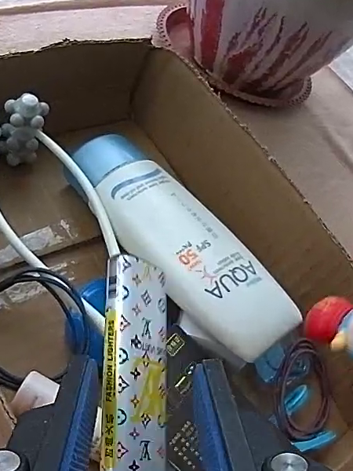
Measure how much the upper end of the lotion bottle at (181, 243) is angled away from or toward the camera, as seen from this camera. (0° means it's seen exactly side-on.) 25° away from the camera
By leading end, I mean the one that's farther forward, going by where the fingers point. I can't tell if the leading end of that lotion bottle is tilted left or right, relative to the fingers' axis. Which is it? left
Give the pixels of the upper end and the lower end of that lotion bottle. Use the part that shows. (89, 137) and (273, 349)
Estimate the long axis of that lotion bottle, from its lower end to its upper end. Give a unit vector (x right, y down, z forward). [-0.60, -0.69, 0.41]
